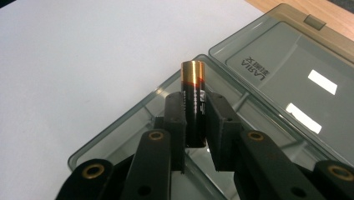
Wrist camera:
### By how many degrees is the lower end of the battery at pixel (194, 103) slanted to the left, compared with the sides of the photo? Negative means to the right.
-3

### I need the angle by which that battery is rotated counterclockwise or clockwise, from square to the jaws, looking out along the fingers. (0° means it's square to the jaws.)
3 degrees counterclockwise

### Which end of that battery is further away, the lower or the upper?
the upper end

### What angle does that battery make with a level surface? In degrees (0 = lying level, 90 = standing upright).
14 degrees

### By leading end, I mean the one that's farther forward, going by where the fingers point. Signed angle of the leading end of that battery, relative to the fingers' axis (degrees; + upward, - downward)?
63

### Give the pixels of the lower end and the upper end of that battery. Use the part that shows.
(196, 147) and (192, 61)

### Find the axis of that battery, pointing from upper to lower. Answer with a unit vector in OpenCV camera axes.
(0.04, 0.99, -0.16)

